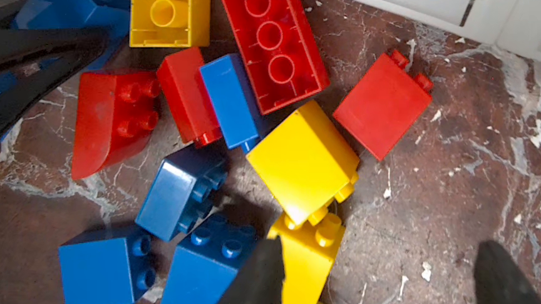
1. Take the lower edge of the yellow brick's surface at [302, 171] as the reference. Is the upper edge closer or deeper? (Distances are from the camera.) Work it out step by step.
Normal (right, down, forward): x=-0.33, y=0.26, z=-0.91
Result: closer
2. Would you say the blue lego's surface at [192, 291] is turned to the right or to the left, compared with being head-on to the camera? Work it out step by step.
Normal (right, down, forward): x=-0.33, y=0.24, z=-0.91
Result: left
